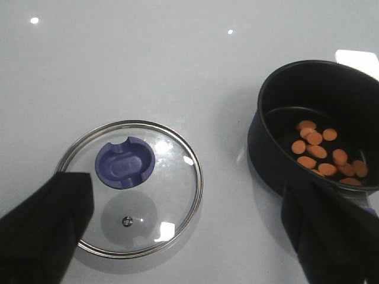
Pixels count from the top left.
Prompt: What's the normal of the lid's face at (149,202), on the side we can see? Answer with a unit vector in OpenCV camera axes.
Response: (0.06, -0.51, -0.86)

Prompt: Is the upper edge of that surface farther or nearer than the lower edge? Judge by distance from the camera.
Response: farther

